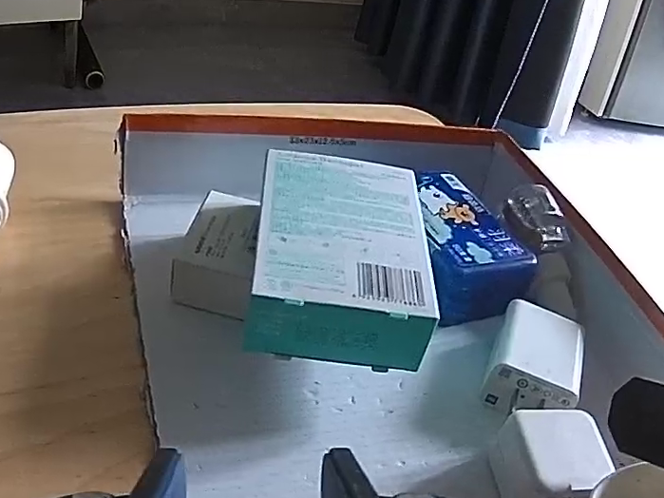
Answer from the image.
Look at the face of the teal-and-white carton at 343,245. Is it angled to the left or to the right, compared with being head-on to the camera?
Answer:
Right
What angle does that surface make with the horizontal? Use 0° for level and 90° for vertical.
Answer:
3 degrees
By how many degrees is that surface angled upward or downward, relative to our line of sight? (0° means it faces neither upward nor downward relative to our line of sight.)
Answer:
51 degrees up
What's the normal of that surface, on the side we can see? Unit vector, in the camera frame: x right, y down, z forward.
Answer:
x=0.18, y=-0.76, z=-0.63
